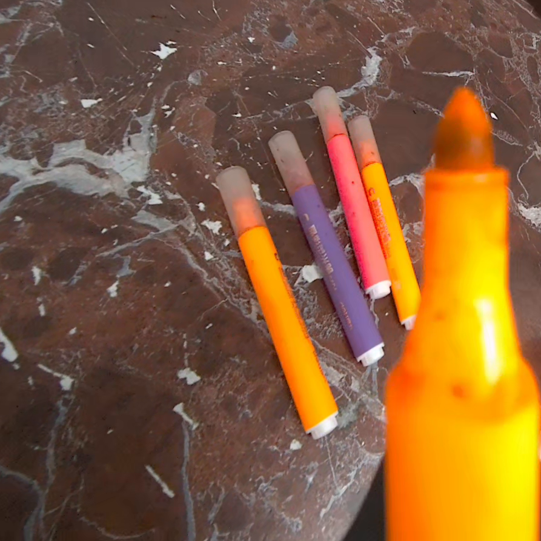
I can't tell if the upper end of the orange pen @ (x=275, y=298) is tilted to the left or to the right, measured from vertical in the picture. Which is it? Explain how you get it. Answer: Ends: upper (x=228, y=168); lower (x=324, y=435)
Result: to the left
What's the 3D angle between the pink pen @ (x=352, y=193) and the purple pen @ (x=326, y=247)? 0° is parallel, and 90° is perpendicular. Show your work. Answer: Ends: lower (x=379, y=298); upper (x=324, y=86)
Axis, upper to lower (right, down, forward): (0.20, 0.93, -0.30)
Other ends: upper (x=277, y=133); lower (x=376, y=361)
Other axis, lower to upper: (-0.38, -0.89, 0.27)
Result: 11°
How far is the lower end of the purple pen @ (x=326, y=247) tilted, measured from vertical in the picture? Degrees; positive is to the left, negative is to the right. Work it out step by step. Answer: Ends: lower (x=376, y=361); upper (x=277, y=133)
Result: -24
